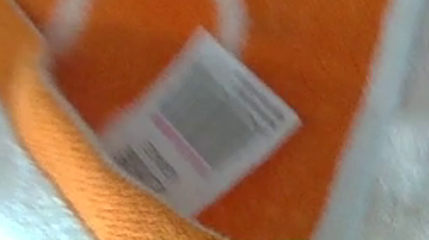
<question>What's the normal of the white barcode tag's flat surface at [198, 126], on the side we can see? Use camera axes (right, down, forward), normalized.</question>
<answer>(-0.28, 0.08, -0.96)</answer>
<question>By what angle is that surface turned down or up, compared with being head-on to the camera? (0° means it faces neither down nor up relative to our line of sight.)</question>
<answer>down by 5°</answer>
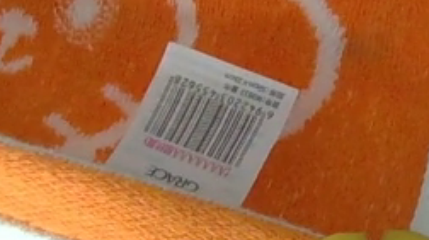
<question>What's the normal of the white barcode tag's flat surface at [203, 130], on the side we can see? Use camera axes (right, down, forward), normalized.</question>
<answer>(-0.37, -0.02, -0.93)</answer>
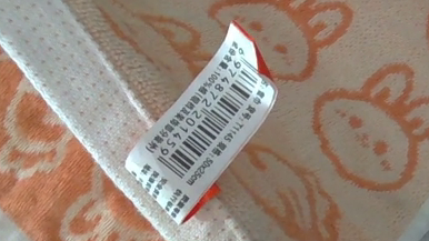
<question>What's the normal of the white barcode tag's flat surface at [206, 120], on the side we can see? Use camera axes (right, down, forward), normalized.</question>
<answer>(0.01, -0.32, -0.95)</answer>
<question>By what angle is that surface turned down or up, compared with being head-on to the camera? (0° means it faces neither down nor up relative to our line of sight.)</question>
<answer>up by 19°</answer>
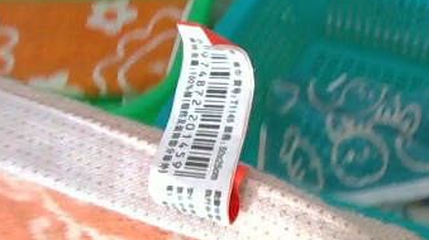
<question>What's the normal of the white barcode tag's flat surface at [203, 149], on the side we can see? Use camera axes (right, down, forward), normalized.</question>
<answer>(-0.15, -0.46, -0.88)</answer>
